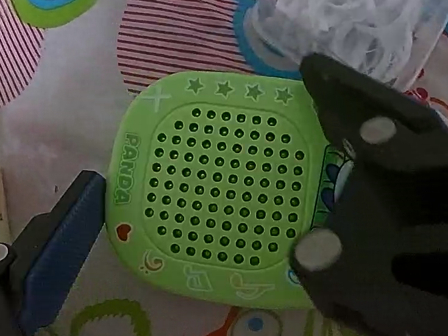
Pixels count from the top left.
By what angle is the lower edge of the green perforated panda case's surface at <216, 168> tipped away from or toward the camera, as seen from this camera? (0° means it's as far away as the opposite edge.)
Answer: 5° toward the camera
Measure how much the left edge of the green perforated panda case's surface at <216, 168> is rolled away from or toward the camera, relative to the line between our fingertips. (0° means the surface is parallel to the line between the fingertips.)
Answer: 1° away from the camera
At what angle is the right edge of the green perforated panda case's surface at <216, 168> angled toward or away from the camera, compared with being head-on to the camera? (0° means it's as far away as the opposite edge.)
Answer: 5° toward the camera
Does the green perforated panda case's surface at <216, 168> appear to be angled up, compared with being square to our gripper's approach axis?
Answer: Yes
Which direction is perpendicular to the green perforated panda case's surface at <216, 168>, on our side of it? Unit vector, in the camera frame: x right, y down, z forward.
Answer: x=-0.06, y=-0.08, z=-0.99
